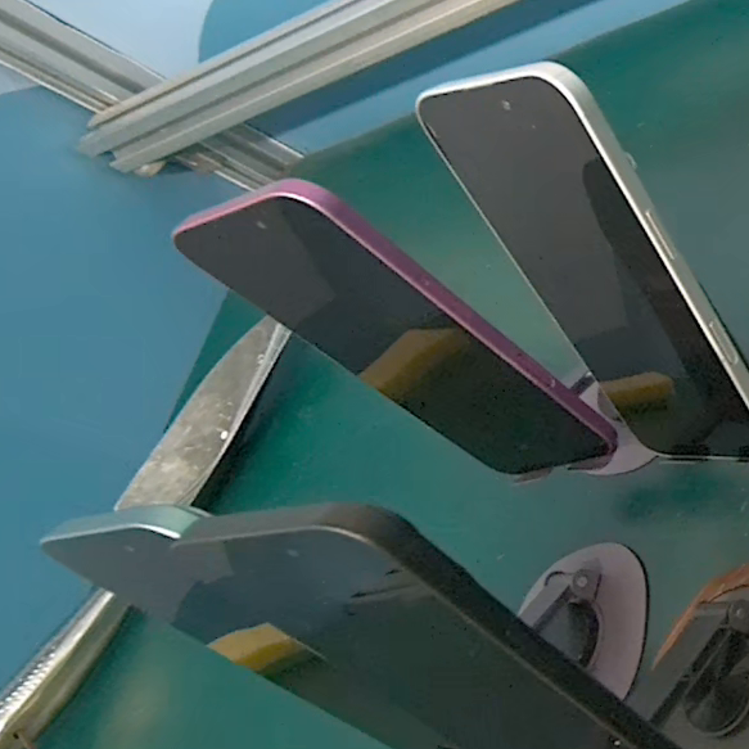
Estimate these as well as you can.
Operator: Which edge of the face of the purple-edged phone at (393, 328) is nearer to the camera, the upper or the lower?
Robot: Upper.
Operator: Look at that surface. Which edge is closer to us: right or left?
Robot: Right.
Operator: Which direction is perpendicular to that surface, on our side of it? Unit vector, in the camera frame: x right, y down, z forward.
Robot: x=-0.44, y=0.76, z=-0.47
